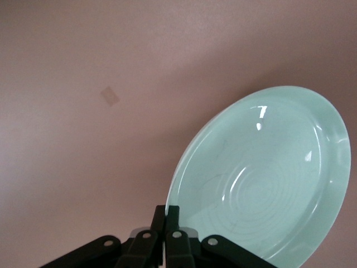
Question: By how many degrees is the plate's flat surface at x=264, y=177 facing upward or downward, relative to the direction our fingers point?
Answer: 13° down.

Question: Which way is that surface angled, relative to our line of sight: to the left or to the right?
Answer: Right.

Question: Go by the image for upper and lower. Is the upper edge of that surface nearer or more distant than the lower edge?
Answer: Nearer.

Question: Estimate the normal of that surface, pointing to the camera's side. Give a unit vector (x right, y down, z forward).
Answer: (0.27, 0.27, -0.92)

